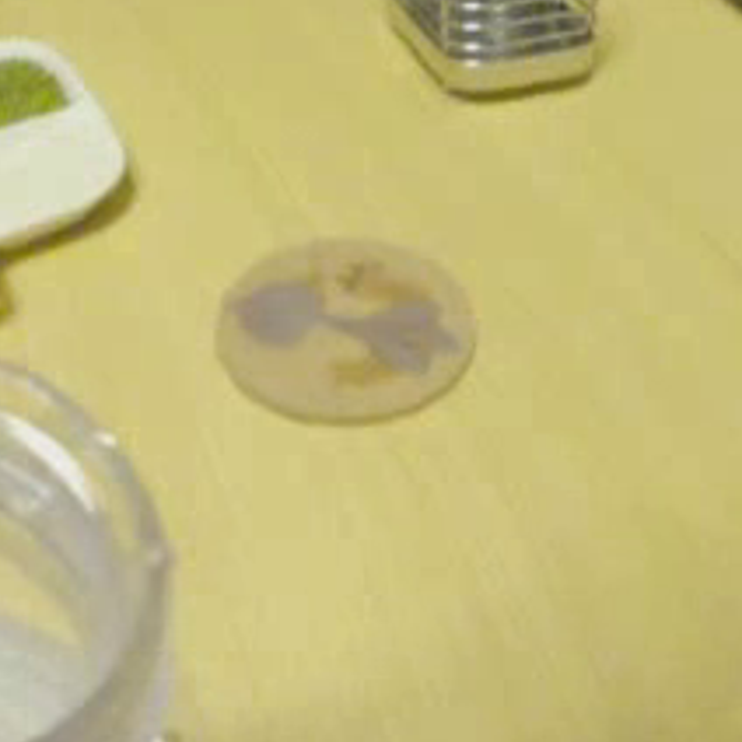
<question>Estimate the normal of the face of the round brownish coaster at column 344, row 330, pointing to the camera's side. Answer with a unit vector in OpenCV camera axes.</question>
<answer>x=0.00, y=-0.64, z=-0.77</answer>
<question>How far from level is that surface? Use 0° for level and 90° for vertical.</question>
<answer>1°</answer>
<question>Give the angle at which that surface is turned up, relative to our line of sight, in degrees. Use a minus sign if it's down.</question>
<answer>42</answer>
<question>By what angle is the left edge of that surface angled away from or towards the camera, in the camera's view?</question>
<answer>away from the camera by 2°</answer>
